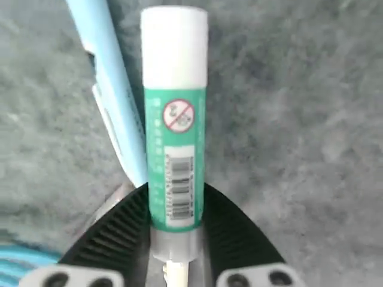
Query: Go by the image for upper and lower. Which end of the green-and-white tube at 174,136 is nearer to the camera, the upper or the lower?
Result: upper
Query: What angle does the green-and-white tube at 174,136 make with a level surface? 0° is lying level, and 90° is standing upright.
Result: 11°
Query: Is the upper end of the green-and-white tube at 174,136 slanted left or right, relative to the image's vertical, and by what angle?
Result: left by 1°
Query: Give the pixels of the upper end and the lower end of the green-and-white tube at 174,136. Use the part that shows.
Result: 172,6 and 176,262
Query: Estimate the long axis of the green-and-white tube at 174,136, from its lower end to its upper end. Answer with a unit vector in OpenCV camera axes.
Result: [0.01, -0.94, -0.35]
